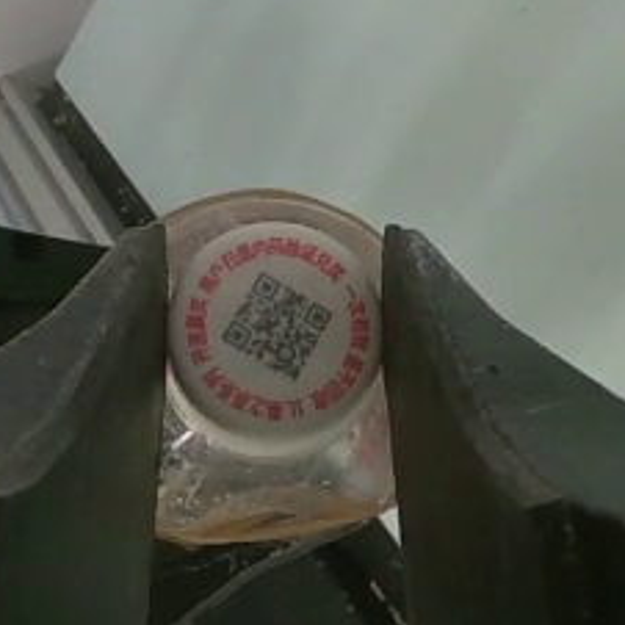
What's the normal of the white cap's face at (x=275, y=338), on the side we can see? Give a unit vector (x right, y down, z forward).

(0.13, -0.16, -0.98)

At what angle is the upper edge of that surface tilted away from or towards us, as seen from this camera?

Away from us by 8°

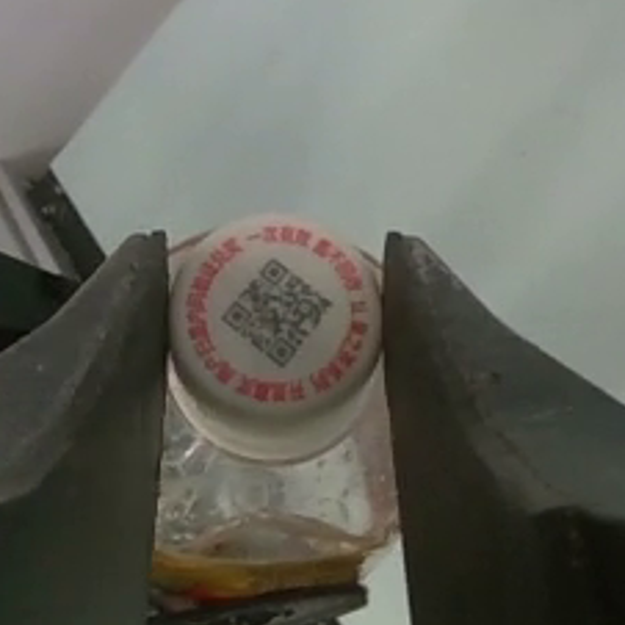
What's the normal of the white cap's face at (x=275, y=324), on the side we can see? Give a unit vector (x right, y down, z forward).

(0.01, -0.35, -0.94)

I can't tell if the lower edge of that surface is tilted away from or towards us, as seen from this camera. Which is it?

Towards us

